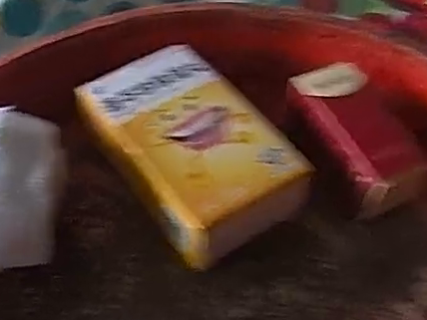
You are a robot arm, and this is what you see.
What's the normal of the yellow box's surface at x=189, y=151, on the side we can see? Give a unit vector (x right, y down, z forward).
(0.03, -0.61, -0.79)
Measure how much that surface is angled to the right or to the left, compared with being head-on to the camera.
0°
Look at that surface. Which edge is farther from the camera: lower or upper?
The upper edge
